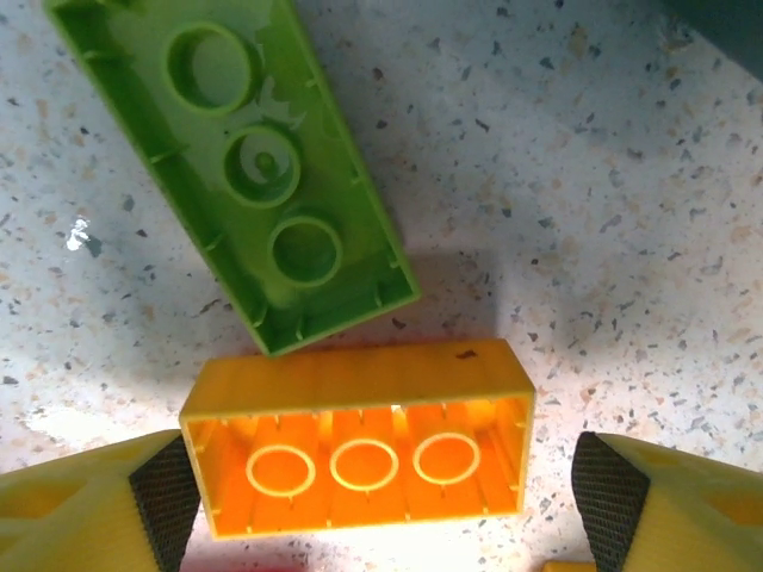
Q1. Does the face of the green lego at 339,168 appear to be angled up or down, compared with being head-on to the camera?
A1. down

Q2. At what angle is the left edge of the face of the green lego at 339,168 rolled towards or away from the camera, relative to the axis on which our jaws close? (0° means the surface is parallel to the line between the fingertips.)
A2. 5° towards

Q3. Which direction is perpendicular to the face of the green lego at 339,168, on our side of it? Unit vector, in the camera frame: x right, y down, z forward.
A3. x=0.07, y=0.38, z=-0.92

